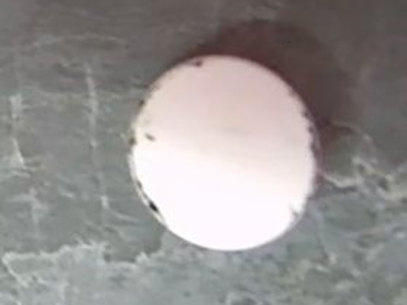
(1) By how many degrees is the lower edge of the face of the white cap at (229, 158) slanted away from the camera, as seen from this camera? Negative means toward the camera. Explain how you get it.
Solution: Normal (right, down, forward): [-0.02, 0.07, -1.00]
Result: 4
